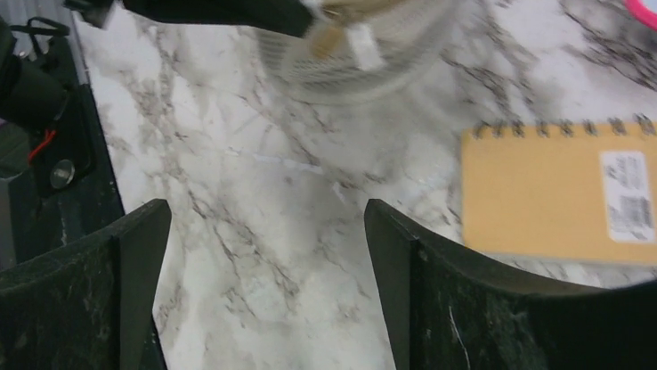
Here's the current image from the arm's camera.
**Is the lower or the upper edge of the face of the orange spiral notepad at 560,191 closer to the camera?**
Lower

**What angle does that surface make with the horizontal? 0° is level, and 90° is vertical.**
3 degrees

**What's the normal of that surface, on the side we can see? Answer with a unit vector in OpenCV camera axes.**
x=-0.27, y=-0.21, z=-0.94

